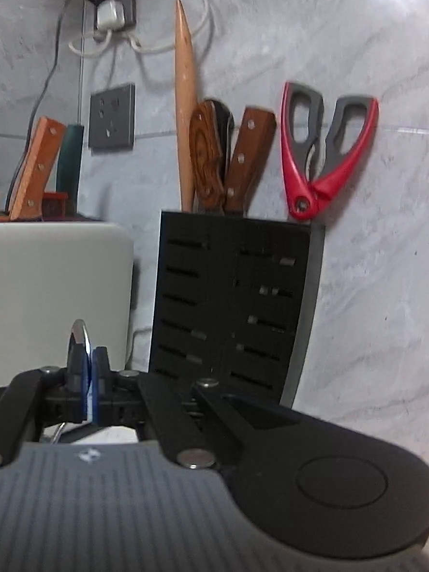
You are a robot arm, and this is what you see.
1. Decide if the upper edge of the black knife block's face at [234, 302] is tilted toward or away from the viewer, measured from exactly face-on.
Toward.
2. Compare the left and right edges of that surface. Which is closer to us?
Right.
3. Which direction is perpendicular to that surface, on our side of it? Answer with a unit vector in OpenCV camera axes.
(-0.51, 0.11, -0.85)
